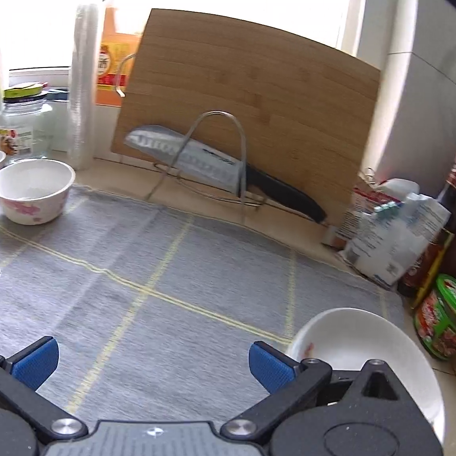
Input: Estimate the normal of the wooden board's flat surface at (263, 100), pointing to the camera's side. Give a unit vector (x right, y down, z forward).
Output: (-0.07, 0.18, -0.98)
